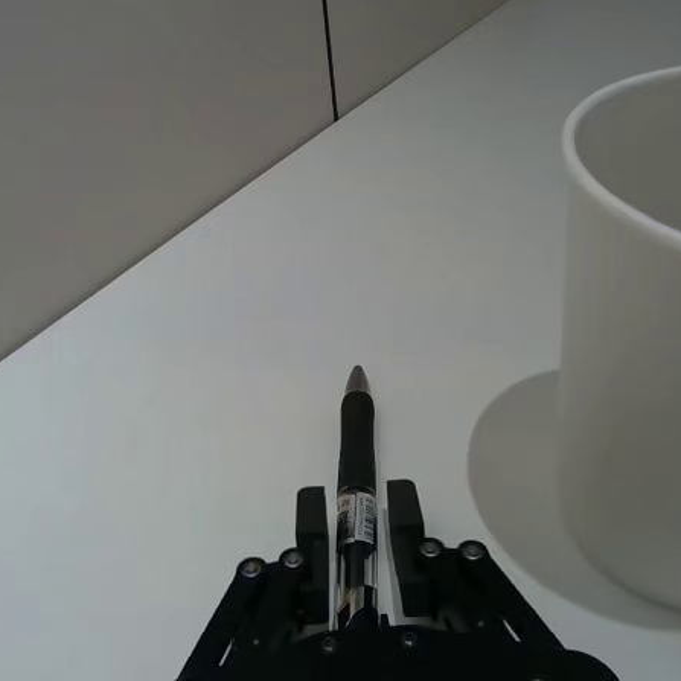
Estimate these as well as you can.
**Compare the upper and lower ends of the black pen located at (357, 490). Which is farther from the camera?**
The upper end.

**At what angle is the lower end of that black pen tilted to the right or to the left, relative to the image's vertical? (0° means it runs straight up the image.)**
0 degrees.

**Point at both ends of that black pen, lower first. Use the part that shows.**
(356, 628) and (357, 366)

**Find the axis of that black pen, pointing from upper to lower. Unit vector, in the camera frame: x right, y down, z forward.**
(-0.03, 0.58, -0.81)

